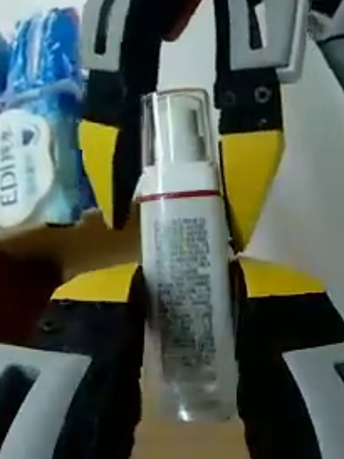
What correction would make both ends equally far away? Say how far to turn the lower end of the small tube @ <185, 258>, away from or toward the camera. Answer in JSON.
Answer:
{"turn": "away", "degrees": 8}
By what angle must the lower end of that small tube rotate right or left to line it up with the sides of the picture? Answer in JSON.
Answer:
{"turn": "left", "degrees": 3}
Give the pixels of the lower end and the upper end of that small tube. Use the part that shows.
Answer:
<192, 423> and <177, 90>
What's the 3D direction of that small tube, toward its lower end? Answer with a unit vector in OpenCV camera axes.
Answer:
[0.03, 0.98, -0.19]
